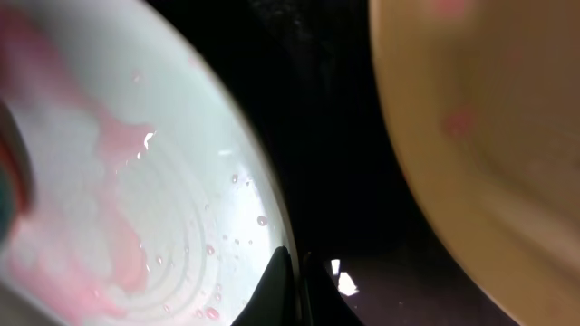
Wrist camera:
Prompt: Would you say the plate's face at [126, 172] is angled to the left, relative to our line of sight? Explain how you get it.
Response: Normal (right, down, forward): x=-0.29, y=0.29, z=-0.91
Result: yes

